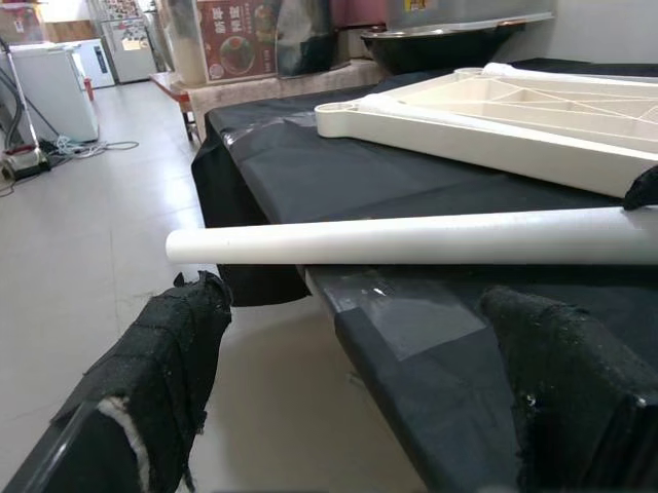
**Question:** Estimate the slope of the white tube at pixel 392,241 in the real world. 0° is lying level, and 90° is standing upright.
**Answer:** 3°

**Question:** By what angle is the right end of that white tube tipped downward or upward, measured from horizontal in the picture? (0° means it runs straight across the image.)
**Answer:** 2° up

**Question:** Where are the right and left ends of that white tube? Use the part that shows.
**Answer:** 657,234 and 166,248

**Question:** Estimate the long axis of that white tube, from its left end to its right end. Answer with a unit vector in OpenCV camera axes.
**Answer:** x=0.97, y=-0.03, z=-0.24

